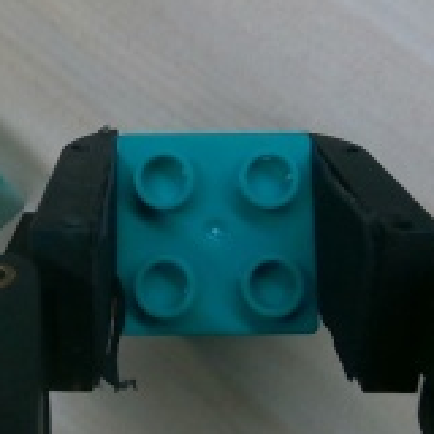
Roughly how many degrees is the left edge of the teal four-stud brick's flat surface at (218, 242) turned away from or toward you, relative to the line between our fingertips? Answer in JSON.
{"direction": "none", "degrees": 0}
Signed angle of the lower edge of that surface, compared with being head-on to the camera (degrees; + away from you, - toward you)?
-2
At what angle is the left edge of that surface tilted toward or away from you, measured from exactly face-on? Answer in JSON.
{"direction": "toward", "degrees": 6}
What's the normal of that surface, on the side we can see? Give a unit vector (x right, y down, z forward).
x=0.10, y=-0.08, z=-0.99
